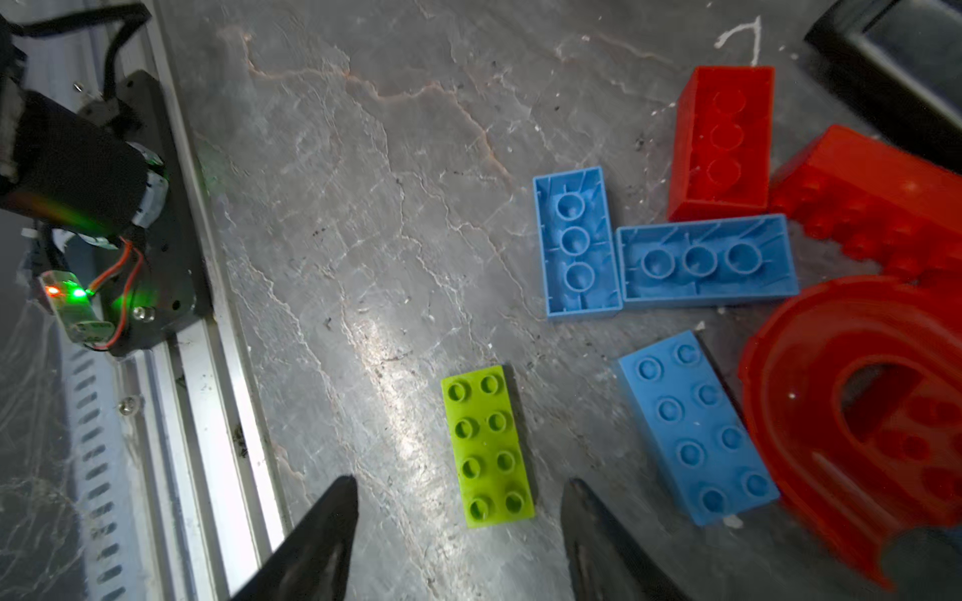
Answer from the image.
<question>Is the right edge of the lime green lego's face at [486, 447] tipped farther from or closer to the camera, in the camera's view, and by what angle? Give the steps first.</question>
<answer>Normal (right, down, forward): x=-0.10, y=-0.21, z=-0.97
Result: 5° closer to the camera</answer>
